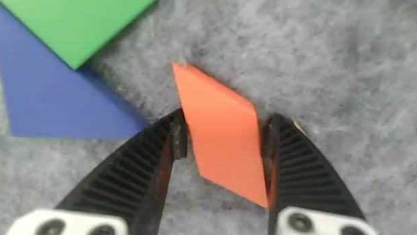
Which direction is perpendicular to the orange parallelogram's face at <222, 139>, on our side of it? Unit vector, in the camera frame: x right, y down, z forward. (-0.04, 0.58, -0.81)
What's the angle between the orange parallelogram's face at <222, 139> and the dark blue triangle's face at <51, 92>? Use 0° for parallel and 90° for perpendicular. 8 degrees.
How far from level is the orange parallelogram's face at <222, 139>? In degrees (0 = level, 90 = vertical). 7 degrees.
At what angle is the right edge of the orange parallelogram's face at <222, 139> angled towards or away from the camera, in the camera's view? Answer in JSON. {"direction": "none", "degrees": 0}
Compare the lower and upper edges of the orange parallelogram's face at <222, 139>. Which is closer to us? The upper edge.
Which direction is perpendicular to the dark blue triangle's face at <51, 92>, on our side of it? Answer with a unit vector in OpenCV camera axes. (0.09, 0.55, -0.83)
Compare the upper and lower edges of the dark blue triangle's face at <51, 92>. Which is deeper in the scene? The lower edge.
